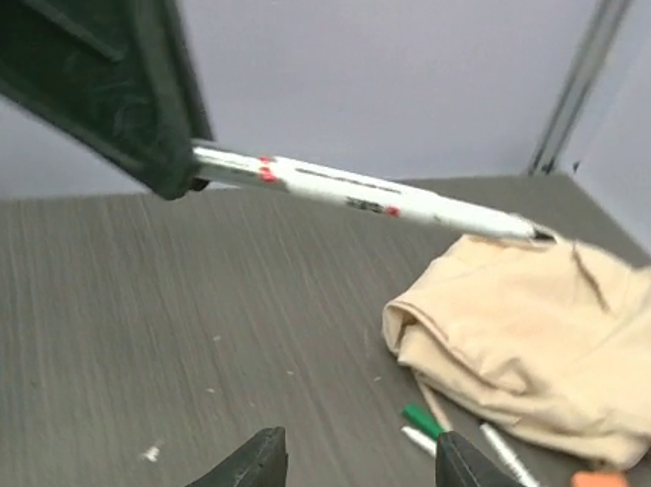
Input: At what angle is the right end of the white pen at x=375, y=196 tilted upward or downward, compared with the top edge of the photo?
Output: Downward by 13 deg.
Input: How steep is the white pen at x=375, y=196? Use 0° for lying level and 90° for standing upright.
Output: 2 deg.
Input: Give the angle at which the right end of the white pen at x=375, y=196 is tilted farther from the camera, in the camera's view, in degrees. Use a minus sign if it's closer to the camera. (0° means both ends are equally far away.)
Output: -3
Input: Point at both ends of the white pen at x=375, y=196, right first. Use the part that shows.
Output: x=553, y=237 and x=191, y=155
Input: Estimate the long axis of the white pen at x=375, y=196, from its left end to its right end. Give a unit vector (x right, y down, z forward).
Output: (0.97, 0.21, -0.11)
